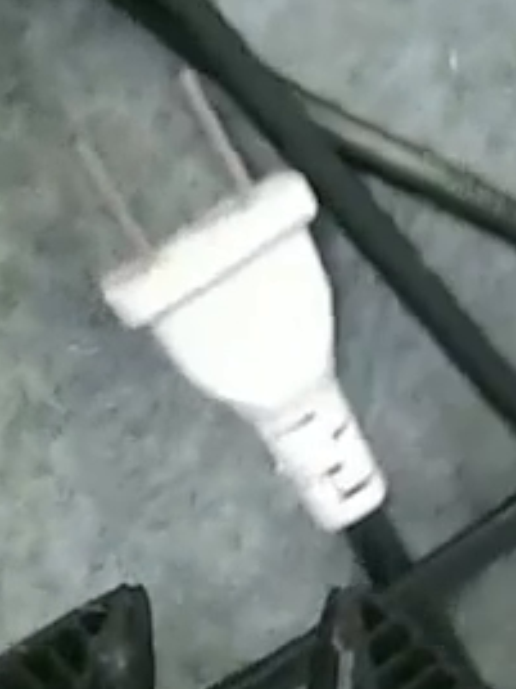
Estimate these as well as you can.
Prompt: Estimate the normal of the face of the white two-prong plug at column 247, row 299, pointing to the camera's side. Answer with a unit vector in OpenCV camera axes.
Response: (0.19, 0.04, -0.98)

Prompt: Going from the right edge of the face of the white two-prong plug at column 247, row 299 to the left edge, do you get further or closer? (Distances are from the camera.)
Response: Closer.

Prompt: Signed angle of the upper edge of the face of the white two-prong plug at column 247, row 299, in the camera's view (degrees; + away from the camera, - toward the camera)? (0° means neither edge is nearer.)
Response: 0

